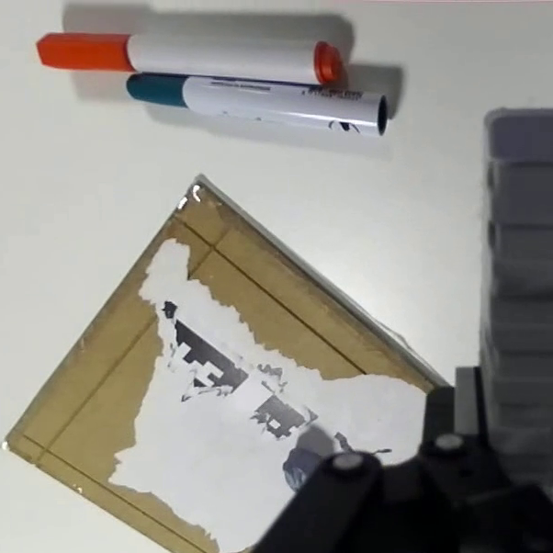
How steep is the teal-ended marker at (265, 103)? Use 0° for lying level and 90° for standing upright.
2°

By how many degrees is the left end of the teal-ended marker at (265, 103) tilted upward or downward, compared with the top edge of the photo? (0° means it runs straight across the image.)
upward by 7°

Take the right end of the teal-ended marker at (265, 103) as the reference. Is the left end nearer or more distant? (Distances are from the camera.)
more distant

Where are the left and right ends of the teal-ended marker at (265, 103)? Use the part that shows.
(127, 86) and (387, 117)

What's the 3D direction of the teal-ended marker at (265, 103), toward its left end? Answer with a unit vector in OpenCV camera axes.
(-0.90, -0.13, 0.42)

